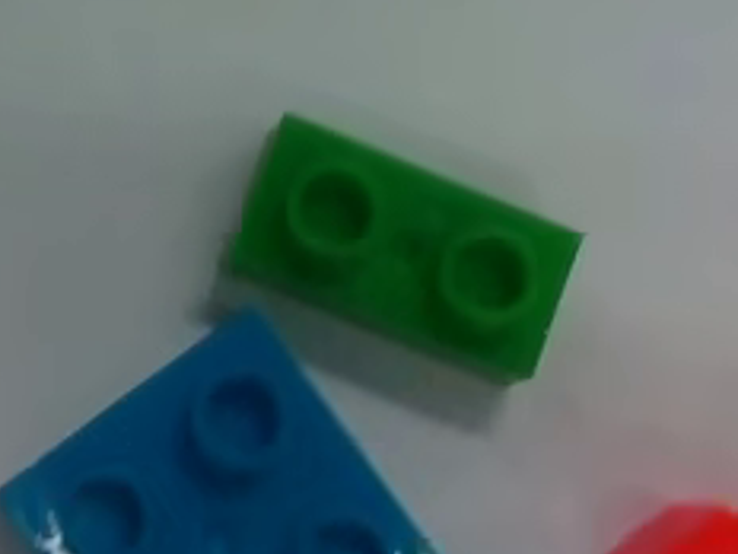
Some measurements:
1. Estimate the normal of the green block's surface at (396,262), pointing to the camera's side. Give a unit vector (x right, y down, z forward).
x=0.10, y=-0.06, z=-0.99
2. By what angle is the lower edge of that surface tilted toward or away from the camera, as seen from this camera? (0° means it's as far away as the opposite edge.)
Toward the camera by 4°.
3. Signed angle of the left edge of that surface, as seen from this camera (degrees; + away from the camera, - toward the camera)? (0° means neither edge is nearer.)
-6
